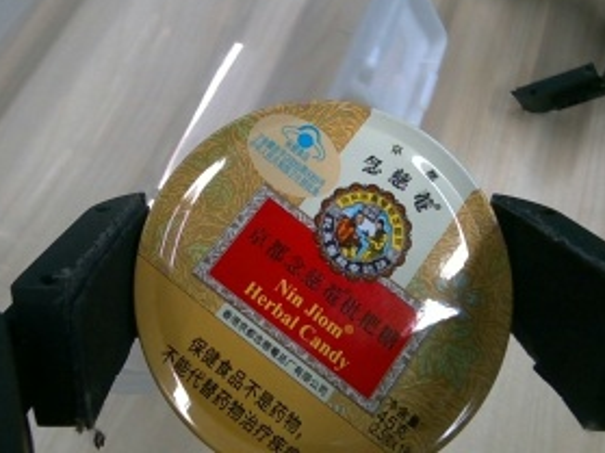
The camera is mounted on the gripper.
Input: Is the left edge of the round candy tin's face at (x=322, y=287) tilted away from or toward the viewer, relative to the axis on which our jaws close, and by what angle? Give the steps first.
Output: Normal (right, down, forward): (0.07, -0.06, -1.00)
Line between the fingertips: (1.00, 0.00, 0.06)
Result: Toward by 1°.
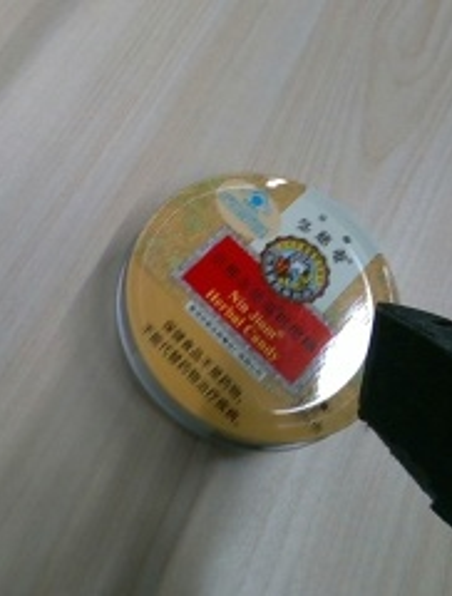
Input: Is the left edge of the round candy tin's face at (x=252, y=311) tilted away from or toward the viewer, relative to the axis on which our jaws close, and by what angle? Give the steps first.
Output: Normal (right, down, forward): (0.30, -0.33, -0.90)
Line between the fingertips: (0.98, 0.00, 0.21)
Result: Toward by 6°.
